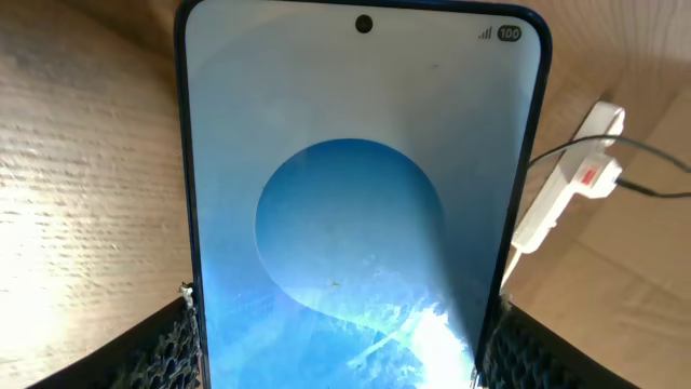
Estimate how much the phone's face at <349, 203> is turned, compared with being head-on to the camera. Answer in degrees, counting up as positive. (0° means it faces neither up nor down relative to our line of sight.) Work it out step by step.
Normal (right, down, forward): x=-0.02, y=0.29, z=-0.96
Result: -18
